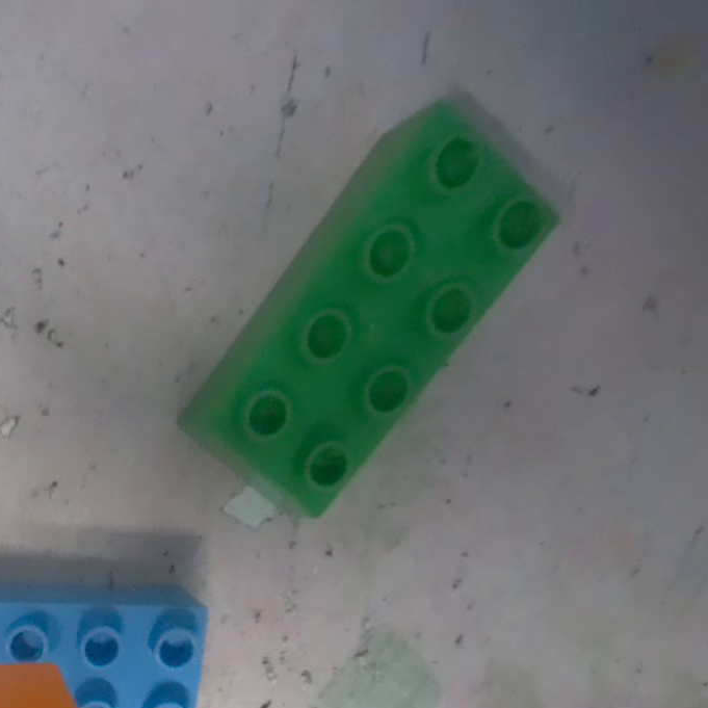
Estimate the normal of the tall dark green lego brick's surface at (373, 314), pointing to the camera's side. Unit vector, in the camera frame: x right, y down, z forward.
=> (0.55, 0.03, -0.83)
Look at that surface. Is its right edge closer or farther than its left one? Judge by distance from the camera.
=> farther
